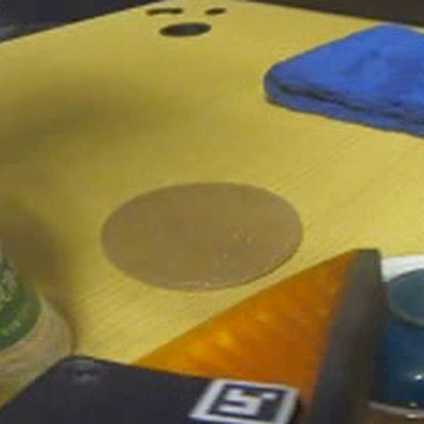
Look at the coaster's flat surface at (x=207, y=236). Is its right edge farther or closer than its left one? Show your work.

Normal (right, down, forward): (-0.19, -0.78, -0.59)
Result: closer

